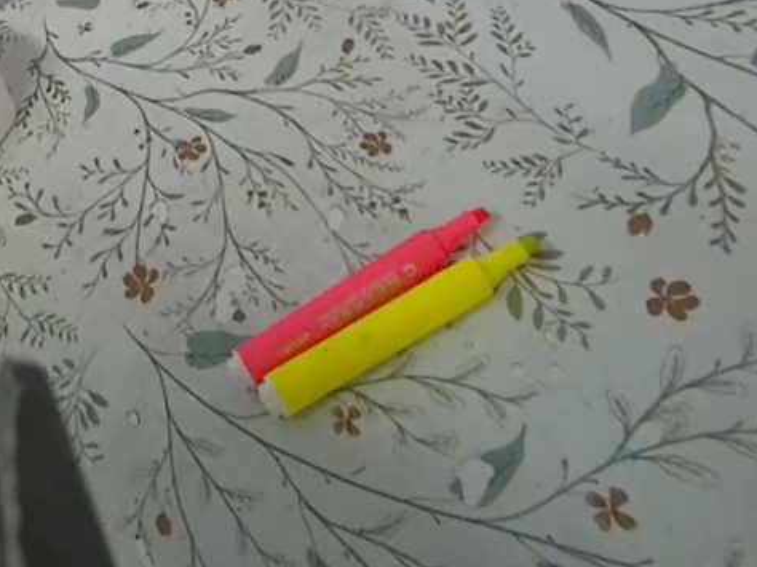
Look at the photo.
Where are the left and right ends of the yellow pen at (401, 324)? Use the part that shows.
(268, 403) and (539, 241)

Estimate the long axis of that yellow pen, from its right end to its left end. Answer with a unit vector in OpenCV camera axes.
[-0.84, 0.52, -0.18]

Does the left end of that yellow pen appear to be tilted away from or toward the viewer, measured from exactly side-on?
Toward

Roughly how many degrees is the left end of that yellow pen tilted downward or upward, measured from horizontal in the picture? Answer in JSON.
{"direction": "down", "degrees": 31}

